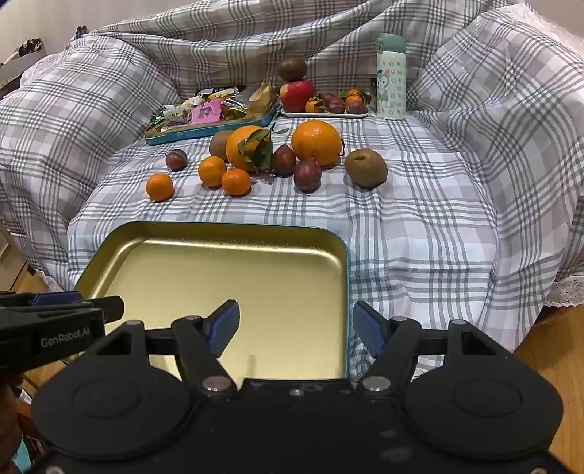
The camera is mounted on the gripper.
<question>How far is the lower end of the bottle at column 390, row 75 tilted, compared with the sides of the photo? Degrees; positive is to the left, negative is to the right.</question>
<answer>-1</answer>
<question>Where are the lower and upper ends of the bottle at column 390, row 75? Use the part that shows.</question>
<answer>column 390, row 118 and column 389, row 33</answer>
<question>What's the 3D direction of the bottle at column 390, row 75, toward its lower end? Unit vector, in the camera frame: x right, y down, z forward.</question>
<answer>x=0.07, y=0.84, z=0.53</answer>
